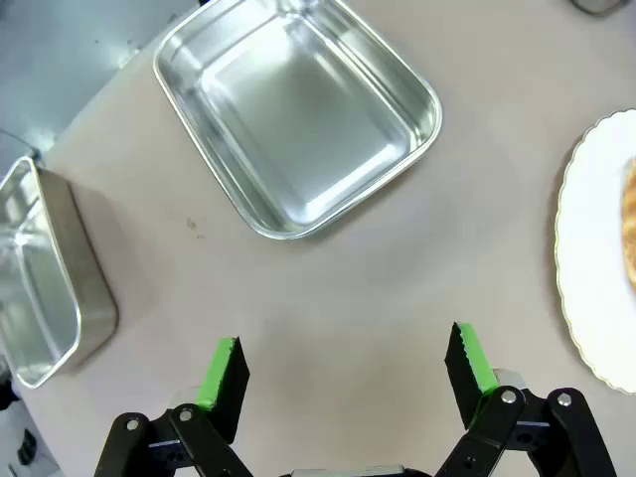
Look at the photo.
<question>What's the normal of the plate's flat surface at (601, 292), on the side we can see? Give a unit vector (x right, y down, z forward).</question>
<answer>(-0.07, -0.14, -0.99)</answer>
